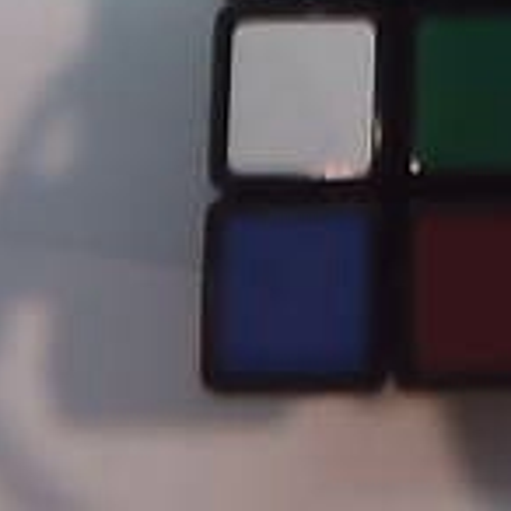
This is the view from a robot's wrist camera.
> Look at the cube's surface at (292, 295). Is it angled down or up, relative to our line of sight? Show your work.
Normal (right, down, forward): [-0.18, 0.16, -0.97]
Result: Down.
